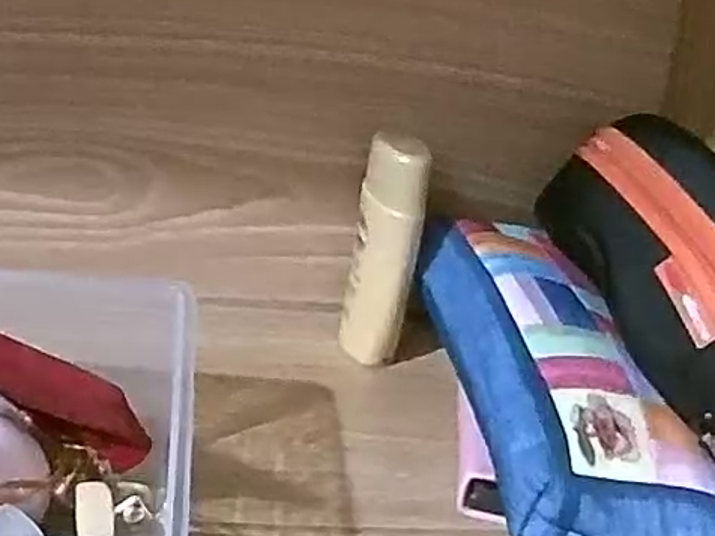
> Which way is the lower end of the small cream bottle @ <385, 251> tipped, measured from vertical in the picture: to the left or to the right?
left
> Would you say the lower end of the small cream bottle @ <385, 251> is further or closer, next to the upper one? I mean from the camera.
further
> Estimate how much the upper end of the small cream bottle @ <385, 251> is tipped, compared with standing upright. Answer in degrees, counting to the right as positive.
-1
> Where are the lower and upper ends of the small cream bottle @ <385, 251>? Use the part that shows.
<365, 366> and <401, 134>
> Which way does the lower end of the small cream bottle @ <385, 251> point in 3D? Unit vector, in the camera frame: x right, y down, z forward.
x=-0.15, y=0.89, z=0.44
